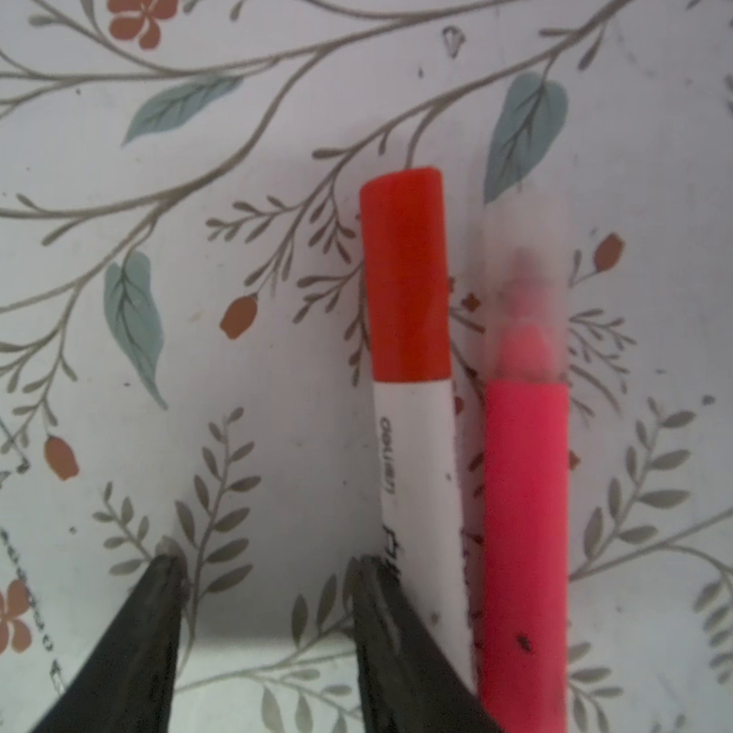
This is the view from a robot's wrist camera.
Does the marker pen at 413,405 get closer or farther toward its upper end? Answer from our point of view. closer
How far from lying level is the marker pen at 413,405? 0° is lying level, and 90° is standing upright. 2 deg
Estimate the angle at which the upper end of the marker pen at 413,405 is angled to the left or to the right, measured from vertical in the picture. left by 5 deg
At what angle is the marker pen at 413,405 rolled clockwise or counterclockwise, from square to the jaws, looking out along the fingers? CCW by 7 deg
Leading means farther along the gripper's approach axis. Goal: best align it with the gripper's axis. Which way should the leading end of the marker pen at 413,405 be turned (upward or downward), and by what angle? turn it down by 65 deg
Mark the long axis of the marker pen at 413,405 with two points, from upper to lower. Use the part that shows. 391,173 and 439,682
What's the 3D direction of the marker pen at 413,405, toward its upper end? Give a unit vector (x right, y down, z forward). (-0.09, -0.99, -0.12)
